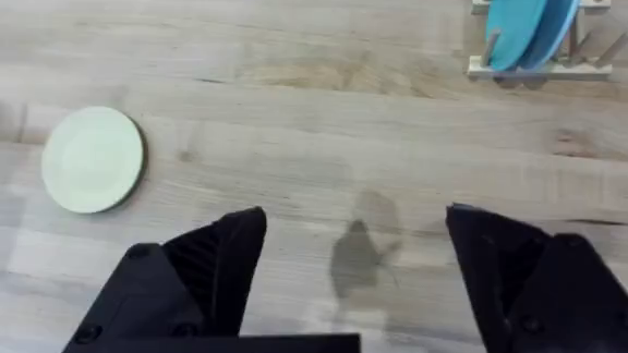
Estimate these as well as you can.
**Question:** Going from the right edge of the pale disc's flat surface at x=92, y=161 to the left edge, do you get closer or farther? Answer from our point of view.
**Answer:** Farther

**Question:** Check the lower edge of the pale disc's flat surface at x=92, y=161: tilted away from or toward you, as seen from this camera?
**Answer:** Toward

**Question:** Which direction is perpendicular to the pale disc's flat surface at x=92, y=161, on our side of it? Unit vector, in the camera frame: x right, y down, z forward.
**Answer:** (-0.23, -0.16, -0.96)

